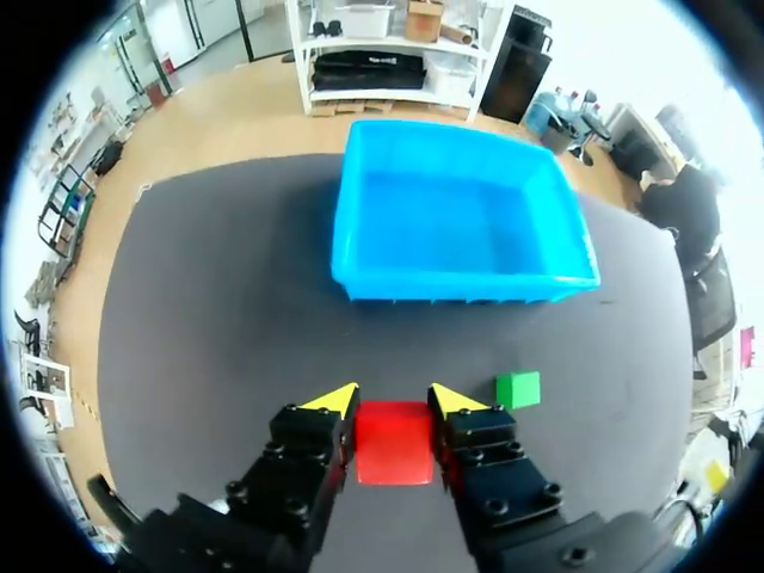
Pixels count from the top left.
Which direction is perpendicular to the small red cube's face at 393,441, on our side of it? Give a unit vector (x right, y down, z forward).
[-0.11, -0.40, -0.91]
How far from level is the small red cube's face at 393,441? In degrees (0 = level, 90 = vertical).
9 deg.
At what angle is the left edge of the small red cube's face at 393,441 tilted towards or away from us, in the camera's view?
4 deg away from us.
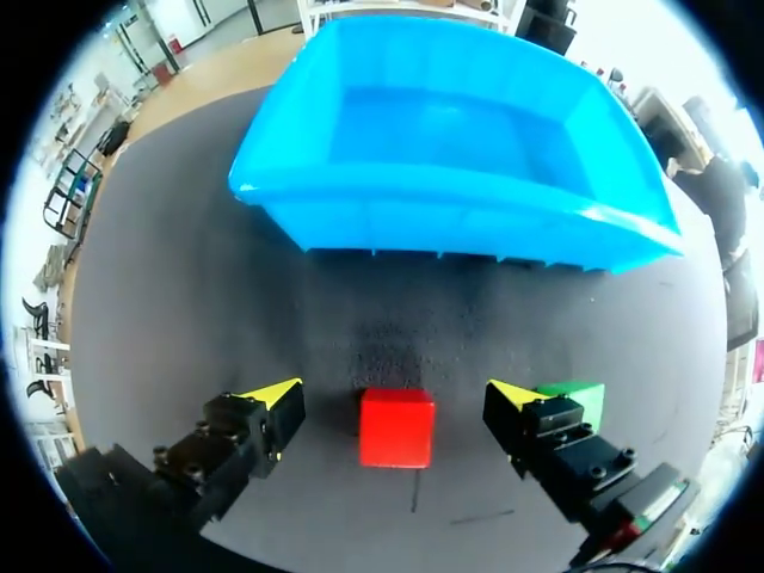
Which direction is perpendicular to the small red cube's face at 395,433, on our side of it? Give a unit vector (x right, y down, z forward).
[0.00, -0.21, -0.98]
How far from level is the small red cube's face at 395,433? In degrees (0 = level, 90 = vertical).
2 deg.
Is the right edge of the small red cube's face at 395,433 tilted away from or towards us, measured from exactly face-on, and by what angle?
3 deg away from us.
